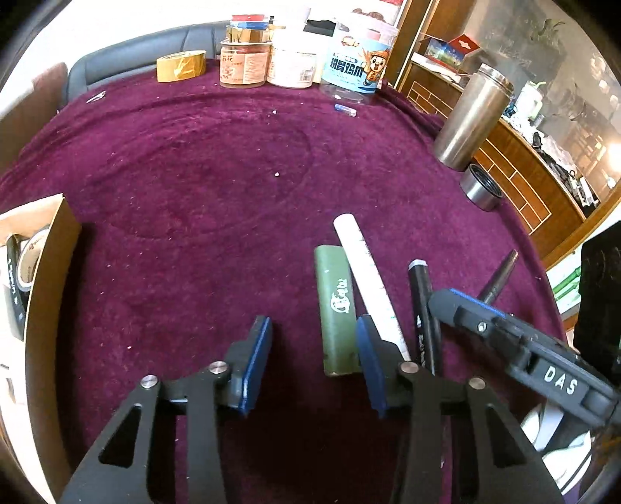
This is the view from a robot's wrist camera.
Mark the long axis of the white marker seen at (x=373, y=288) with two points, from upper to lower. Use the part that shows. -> (x=340, y=215) and (x=402, y=363)
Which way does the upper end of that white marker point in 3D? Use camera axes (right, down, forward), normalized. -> [-0.28, -0.82, 0.50]
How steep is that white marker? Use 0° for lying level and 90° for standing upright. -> 1°
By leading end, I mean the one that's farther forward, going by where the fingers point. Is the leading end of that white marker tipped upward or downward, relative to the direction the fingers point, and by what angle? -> 45° up
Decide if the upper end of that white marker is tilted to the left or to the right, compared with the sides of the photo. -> Left
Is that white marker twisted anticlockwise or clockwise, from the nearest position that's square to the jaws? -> Anticlockwise
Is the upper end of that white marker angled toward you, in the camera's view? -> No
